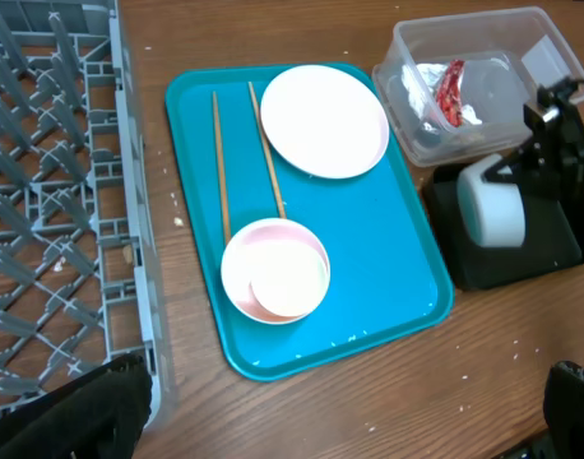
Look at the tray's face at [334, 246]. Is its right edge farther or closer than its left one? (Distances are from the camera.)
Farther.
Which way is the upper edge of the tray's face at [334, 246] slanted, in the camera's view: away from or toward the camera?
Away.
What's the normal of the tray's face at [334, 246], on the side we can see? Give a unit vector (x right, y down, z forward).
(0.18, -0.35, -0.92)
